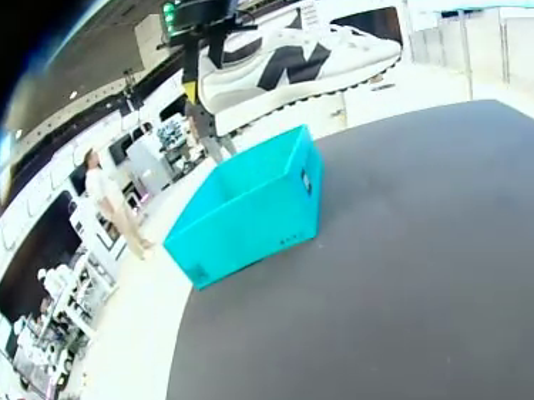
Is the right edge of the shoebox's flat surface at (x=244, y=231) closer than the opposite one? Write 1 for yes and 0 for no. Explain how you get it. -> Normal (right, down, forward): (-0.13, 0.49, -0.86)
Result: 1
